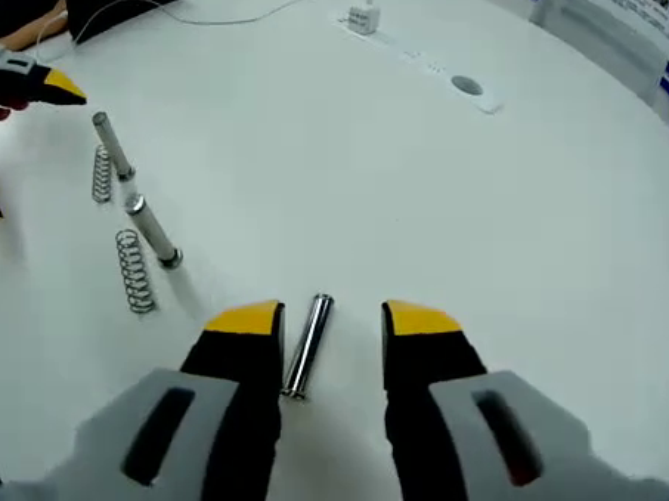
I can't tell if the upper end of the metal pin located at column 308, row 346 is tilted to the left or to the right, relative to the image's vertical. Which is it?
to the right

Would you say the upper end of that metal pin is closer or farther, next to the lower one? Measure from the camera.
farther

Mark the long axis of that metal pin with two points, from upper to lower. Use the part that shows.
column 326, row 294 and column 291, row 397

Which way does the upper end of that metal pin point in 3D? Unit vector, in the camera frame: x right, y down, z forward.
[0.26, -0.82, 0.51]

